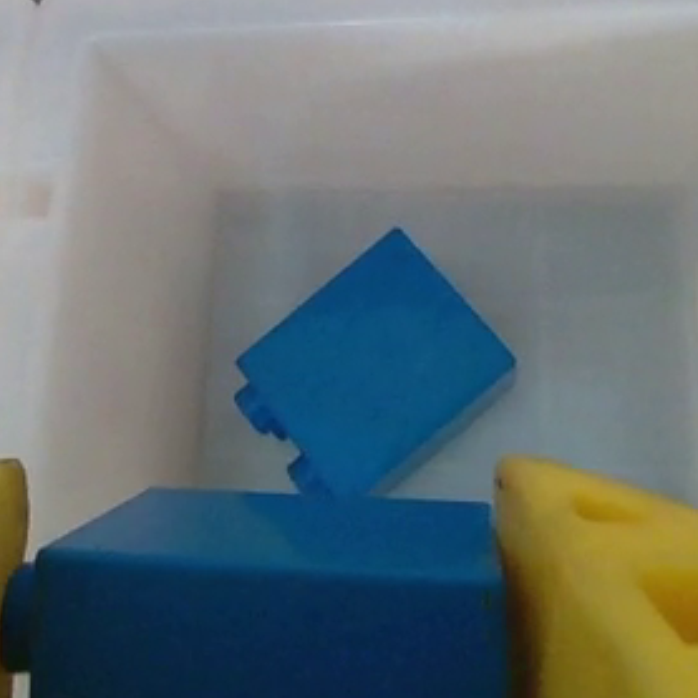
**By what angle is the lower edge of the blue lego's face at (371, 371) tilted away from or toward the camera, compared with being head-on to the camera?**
6° toward.

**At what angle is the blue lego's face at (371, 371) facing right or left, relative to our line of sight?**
4° left.

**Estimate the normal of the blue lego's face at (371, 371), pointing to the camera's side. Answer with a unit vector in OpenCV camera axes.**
(-0.10, -0.13, -0.99)

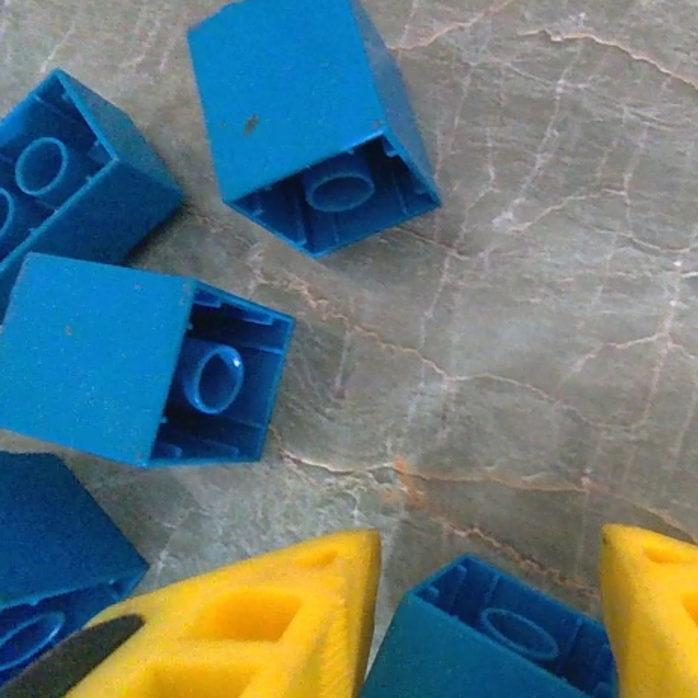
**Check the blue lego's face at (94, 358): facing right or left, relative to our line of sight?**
Left.

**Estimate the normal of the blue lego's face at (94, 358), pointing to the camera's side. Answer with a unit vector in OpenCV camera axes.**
(-0.43, -0.15, -0.89)

